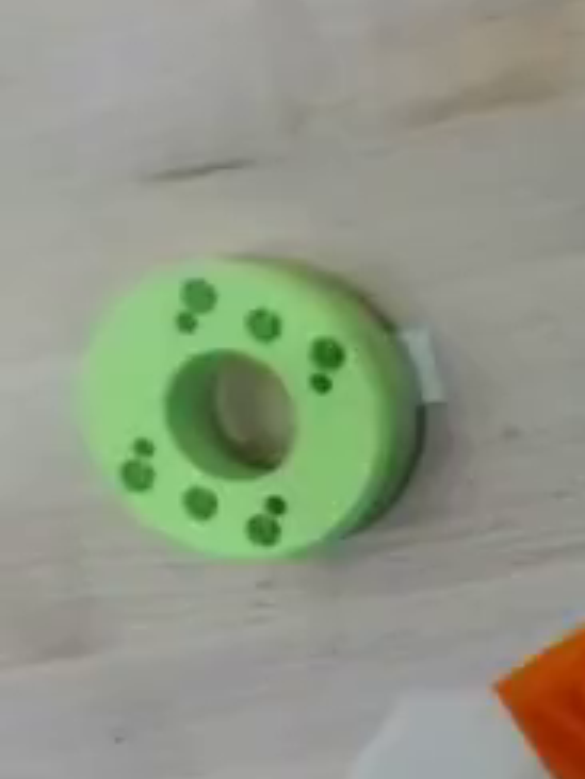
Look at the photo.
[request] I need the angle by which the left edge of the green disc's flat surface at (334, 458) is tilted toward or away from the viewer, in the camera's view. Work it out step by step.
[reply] Normal (right, down, forward): [-0.52, 0.10, -0.85]
Result: away by 30 degrees
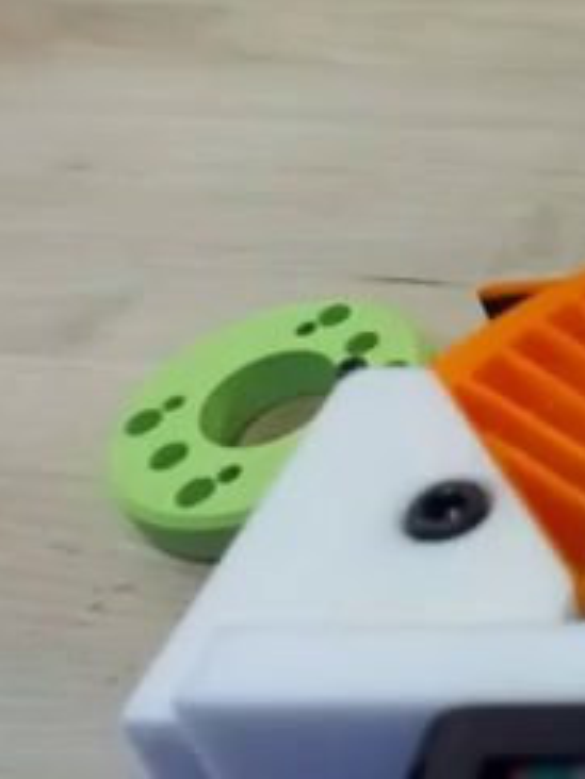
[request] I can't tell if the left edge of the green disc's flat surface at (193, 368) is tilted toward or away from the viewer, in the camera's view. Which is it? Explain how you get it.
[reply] Normal (right, down, forward): [-0.37, -0.68, -0.63]
Result: away
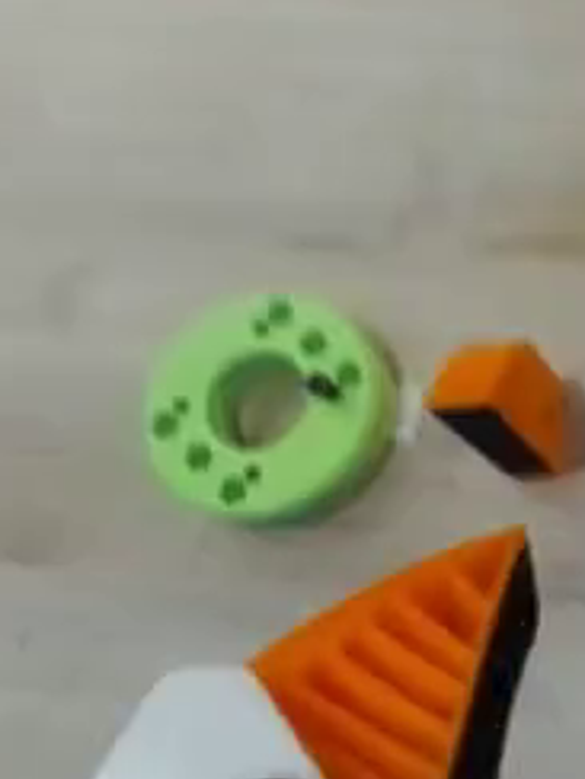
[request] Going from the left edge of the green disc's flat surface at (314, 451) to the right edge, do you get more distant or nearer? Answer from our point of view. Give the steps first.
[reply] Normal (right, down, forward): [-0.44, -0.34, -0.83]
Result: nearer
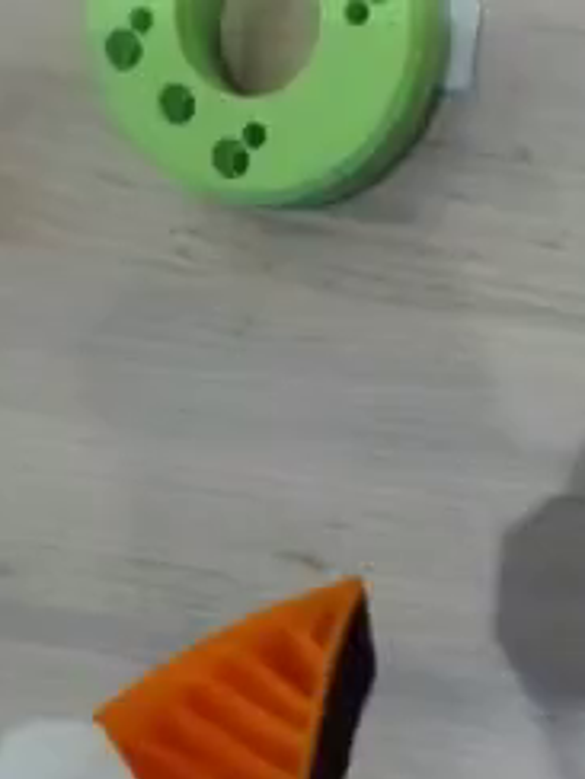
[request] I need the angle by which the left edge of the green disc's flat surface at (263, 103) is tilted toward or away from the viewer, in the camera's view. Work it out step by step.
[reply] Normal (right, down, forward): [-0.41, 0.04, -0.91]
Result: away by 25 degrees
